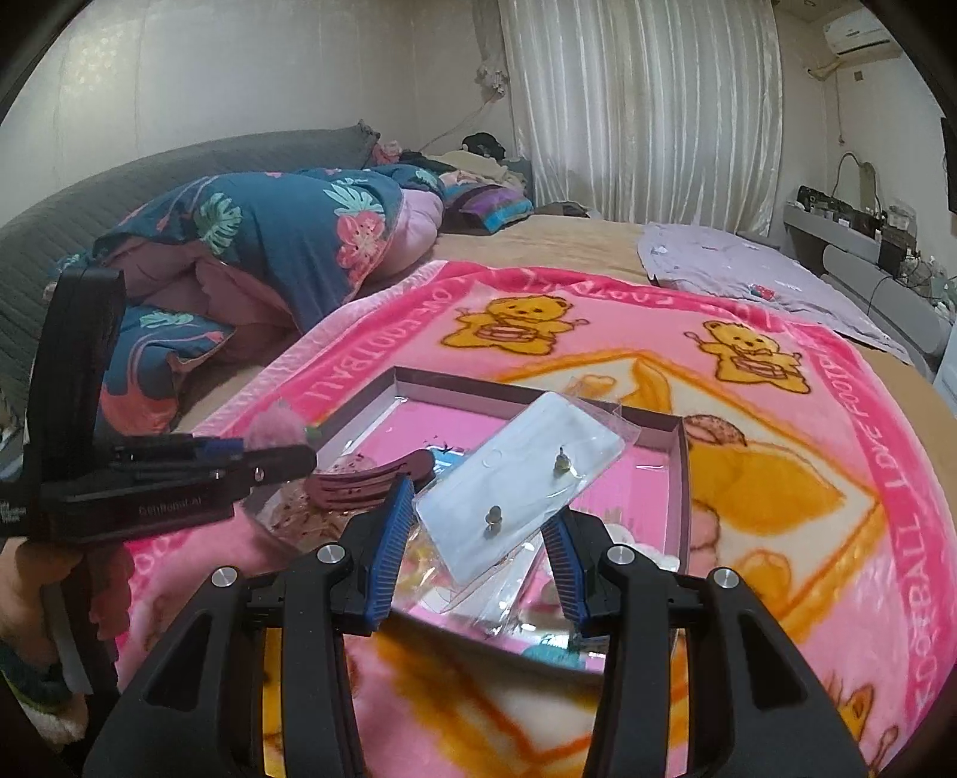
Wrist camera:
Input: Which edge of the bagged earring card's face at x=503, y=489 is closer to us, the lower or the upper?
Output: lower
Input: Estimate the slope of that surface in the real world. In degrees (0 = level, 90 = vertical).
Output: 22°
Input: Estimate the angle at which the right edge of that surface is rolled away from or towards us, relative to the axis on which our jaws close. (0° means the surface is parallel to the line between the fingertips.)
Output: towards by 22°
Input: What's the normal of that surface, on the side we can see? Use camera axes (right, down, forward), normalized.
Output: x=-0.36, y=-0.64, z=-0.68
